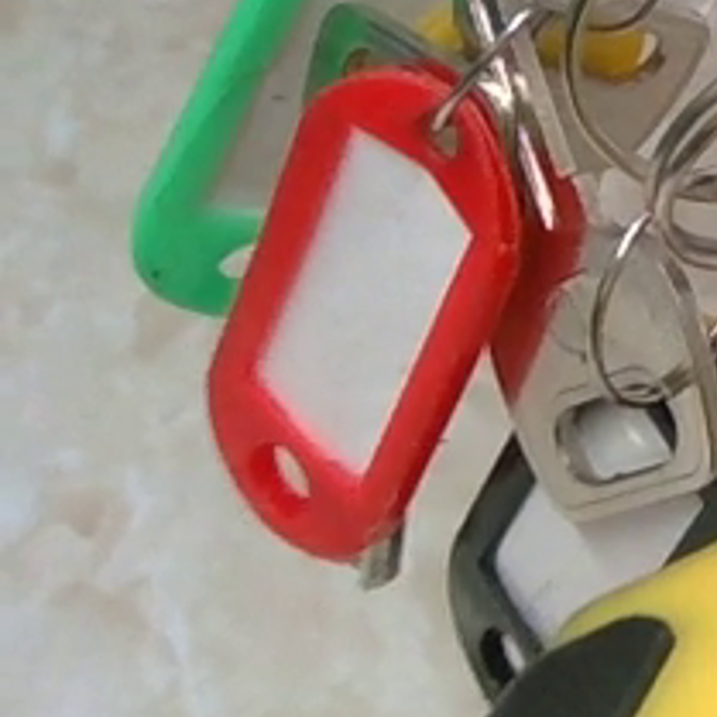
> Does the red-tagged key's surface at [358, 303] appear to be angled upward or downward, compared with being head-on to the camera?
Downward
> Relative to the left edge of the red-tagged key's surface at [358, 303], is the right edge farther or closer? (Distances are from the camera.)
Closer
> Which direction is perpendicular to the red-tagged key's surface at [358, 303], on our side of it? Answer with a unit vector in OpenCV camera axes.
x=-0.70, y=0.34, z=-0.63
